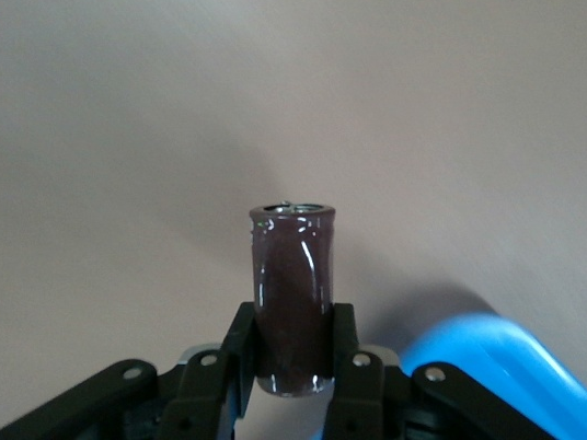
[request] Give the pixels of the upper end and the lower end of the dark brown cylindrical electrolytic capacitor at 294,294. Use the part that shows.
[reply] 293,202 and 295,395
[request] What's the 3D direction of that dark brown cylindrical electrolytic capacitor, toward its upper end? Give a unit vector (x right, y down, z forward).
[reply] (-0.01, -0.99, -0.15)
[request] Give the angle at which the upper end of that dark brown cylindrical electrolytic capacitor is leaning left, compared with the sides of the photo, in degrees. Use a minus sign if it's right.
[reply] 1
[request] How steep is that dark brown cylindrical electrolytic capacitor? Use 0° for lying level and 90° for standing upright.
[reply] 0 degrees
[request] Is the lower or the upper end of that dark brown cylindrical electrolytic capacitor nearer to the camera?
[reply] Upper
